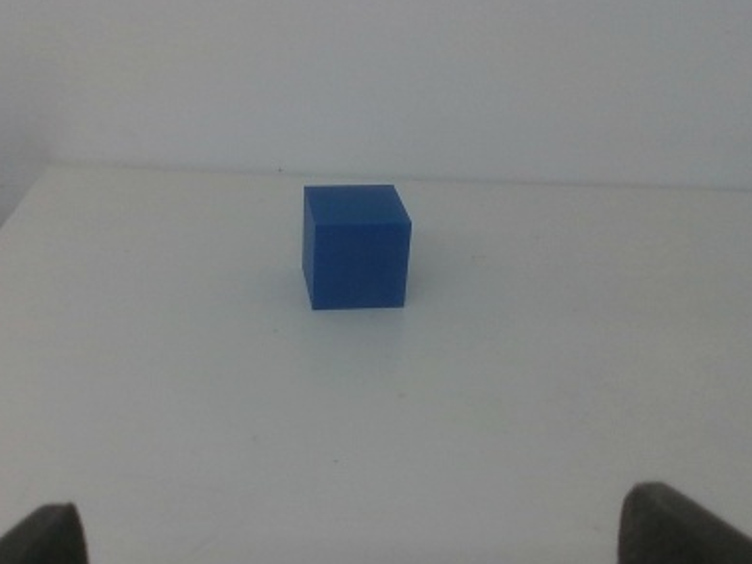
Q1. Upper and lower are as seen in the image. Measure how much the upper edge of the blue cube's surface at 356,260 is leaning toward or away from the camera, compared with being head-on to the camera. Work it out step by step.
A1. Normal (right, down, forward): x=0.13, y=0.60, z=-0.79
Result: 36° toward

